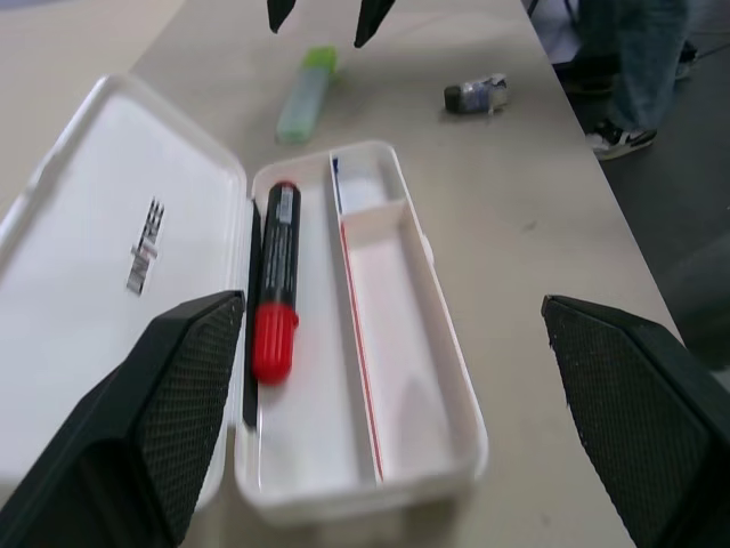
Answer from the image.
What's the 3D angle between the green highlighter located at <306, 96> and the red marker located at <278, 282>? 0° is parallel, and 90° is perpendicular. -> 11°
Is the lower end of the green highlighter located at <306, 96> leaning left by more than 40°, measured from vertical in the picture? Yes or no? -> no
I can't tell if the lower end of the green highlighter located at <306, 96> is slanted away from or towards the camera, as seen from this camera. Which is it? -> towards
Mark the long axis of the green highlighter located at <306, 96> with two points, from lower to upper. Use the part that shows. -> <288, 146> and <326, 43>
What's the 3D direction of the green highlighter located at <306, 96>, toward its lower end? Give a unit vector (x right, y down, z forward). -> x=-0.12, y=0.78, z=-0.61
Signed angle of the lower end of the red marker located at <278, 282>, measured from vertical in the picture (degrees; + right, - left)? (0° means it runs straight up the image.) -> -4
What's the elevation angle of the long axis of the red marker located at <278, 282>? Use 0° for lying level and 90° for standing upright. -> 1°
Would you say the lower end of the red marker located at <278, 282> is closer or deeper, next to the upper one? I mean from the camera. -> closer
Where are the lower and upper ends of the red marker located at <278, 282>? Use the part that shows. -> <270, 384> and <286, 181>
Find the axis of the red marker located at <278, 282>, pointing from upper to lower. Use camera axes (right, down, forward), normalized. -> x=0.06, y=0.77, z=-0.64
